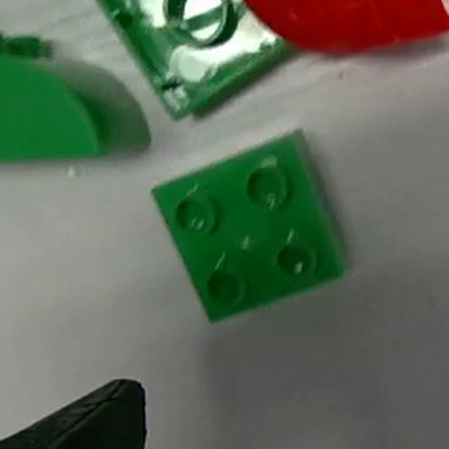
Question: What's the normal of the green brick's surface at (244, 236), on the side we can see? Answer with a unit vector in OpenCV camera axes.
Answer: x=-0.17, y=0.24, z=-0.96

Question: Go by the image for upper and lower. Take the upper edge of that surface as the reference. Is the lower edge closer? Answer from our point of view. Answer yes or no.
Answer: No

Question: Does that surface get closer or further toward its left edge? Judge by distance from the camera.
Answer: Further

